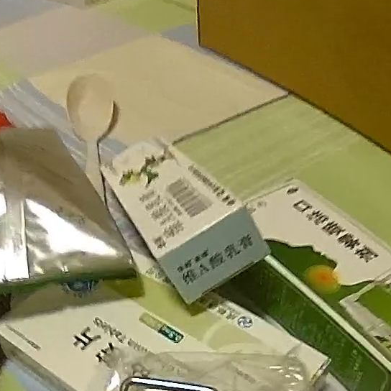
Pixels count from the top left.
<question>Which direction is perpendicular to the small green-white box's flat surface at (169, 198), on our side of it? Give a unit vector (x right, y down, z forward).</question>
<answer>x=-0.42, y=-0.79, z=-0.44</answer>
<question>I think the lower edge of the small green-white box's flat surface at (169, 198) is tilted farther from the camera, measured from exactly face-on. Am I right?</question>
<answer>no</answer>
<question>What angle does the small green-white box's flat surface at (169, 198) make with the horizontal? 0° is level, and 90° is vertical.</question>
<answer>27°</answer>
